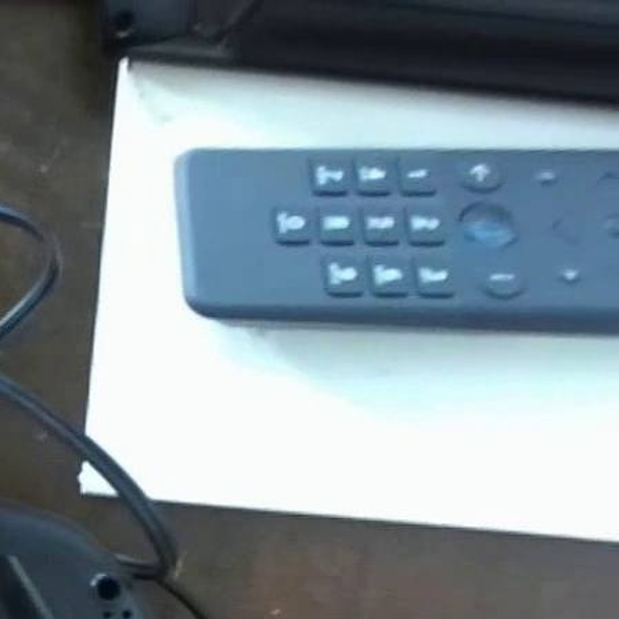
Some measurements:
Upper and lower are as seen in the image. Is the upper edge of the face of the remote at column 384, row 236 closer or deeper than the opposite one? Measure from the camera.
deeper
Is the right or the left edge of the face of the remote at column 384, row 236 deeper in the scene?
right
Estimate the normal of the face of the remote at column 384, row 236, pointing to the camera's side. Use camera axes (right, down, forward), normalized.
(0.34, -0.46, -0.82)
